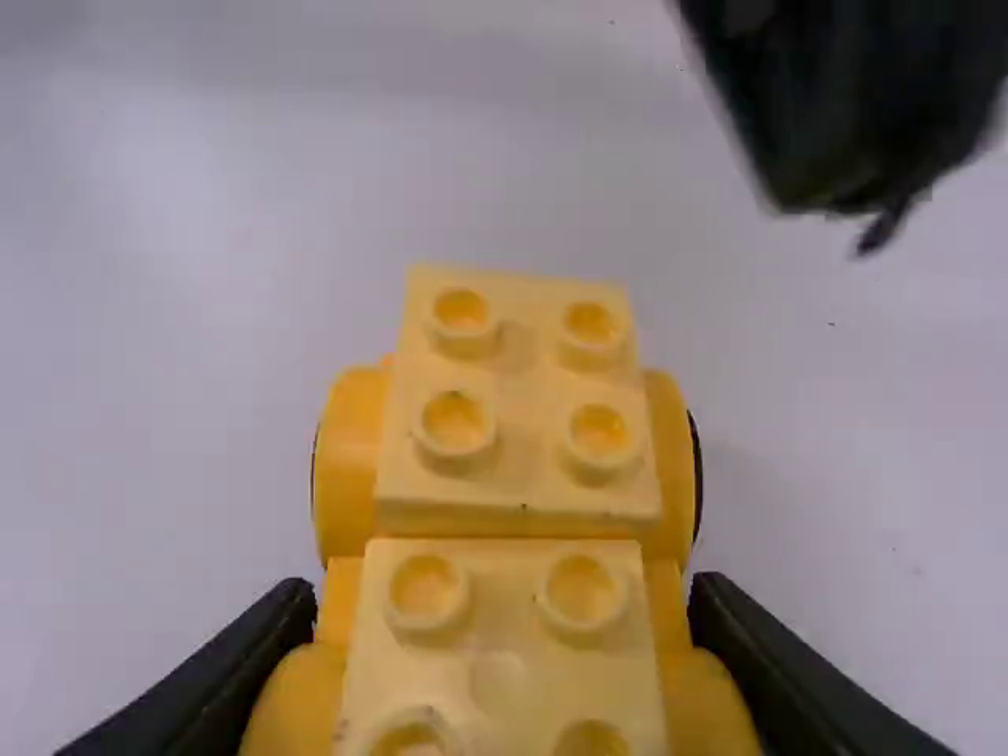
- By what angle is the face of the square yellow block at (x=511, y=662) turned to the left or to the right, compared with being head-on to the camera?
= 3° right.
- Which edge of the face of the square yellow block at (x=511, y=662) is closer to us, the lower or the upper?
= Lower.
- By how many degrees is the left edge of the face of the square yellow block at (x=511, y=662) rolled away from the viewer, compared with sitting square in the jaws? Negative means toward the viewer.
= -3
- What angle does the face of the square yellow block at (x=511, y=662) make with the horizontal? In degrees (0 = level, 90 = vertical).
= 1°.
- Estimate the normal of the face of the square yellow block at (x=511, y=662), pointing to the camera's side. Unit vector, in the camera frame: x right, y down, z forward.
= (0.04, -0.64, -0.77)
